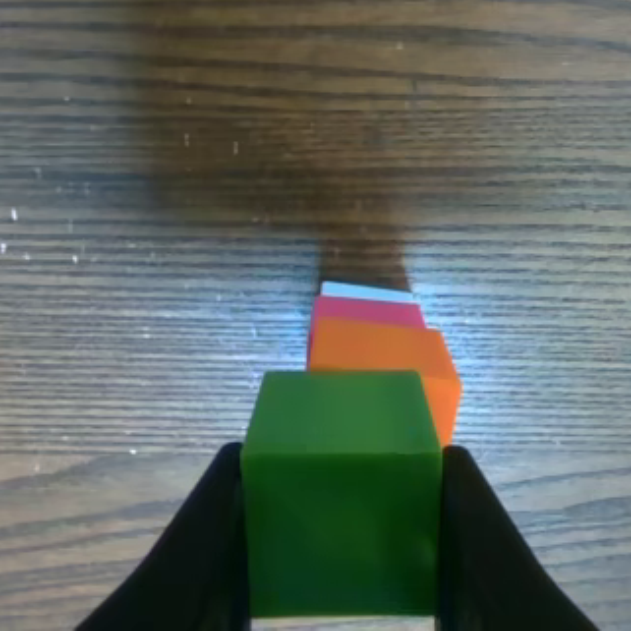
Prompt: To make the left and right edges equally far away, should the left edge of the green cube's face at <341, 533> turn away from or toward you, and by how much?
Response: 0 degrees.

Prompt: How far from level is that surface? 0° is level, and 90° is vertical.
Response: 13 degrees.

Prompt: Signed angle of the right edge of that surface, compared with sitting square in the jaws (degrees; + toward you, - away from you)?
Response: -1

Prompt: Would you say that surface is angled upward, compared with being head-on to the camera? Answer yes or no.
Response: No.

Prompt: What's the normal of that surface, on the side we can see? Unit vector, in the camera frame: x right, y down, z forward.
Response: [-0.04, 0.15, -0.99]

